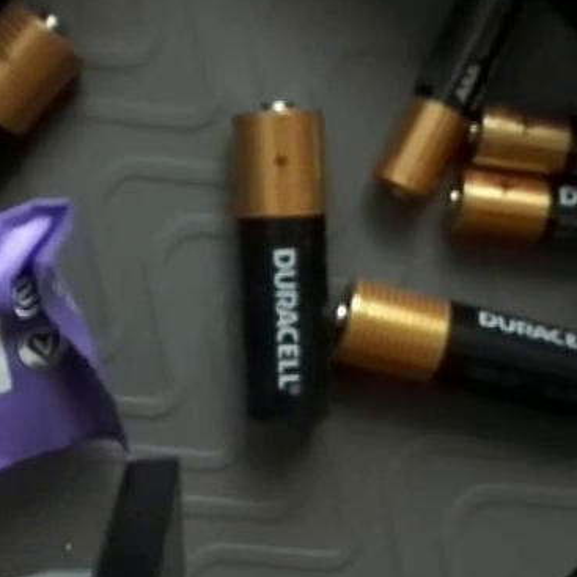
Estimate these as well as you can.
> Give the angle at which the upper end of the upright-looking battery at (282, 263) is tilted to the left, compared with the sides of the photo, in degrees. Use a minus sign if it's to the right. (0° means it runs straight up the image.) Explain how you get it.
Ends: upper (275, 101); lower (288, 421)
Result: 2
